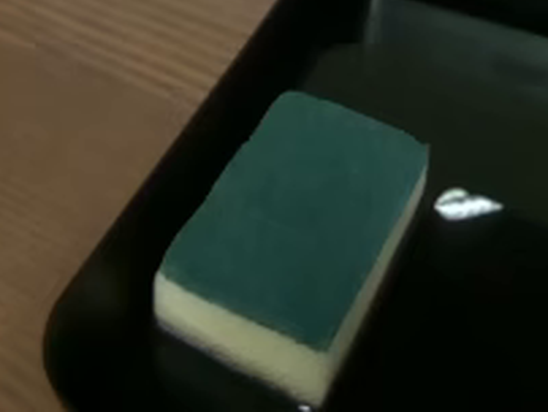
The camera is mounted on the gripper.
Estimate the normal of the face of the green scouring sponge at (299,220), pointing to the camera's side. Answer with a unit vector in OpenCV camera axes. [0.10, -0.64, -0.77]
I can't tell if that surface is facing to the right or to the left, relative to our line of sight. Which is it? right
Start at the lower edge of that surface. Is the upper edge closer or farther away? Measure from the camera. farther away
